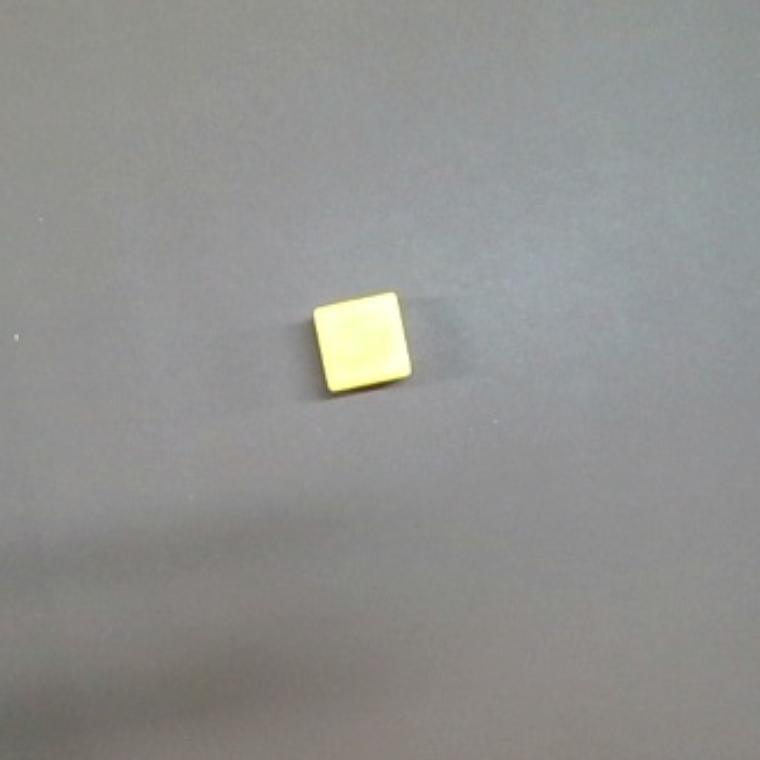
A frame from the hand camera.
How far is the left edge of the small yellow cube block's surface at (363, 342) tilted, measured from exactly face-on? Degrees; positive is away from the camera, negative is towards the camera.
2
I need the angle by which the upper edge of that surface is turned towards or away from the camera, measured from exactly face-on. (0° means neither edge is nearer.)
5 degrees away.
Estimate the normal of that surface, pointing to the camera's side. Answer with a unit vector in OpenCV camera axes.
x=-0.01, y=-0.05, z=-1.00
